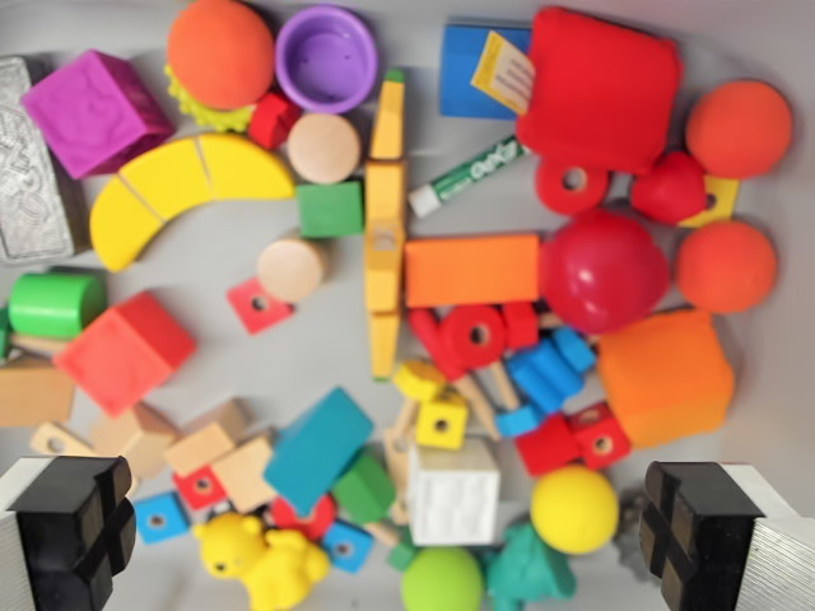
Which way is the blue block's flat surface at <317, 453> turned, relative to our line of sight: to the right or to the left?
To the right.
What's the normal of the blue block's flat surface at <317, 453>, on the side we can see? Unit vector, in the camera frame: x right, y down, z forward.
[0.53, -0.31, -0.79]
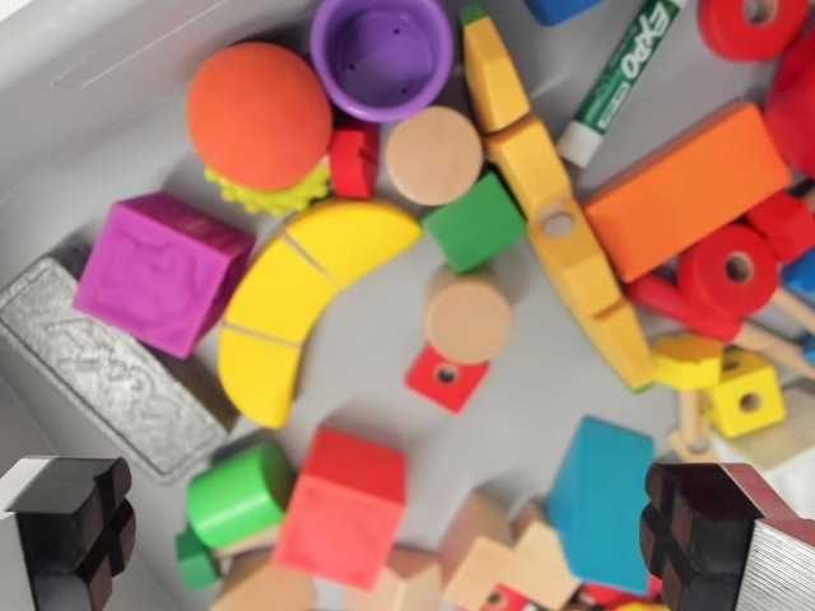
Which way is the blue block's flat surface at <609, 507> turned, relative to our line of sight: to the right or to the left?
To the right.
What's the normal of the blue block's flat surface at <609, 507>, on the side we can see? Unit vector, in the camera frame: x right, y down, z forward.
[0.17, -0.48, -0.86]
